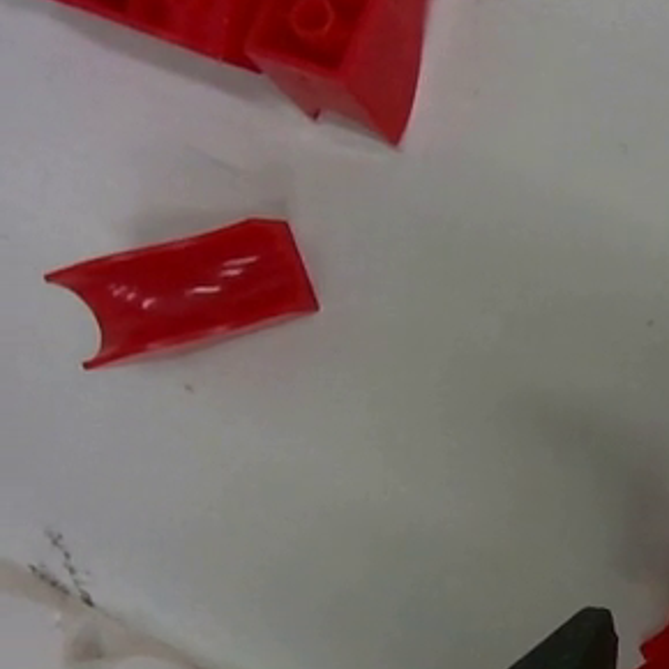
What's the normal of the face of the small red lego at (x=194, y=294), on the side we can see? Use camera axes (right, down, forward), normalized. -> [-0.22, -0.06, -0.97]
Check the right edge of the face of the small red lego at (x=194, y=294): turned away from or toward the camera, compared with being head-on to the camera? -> Toward.
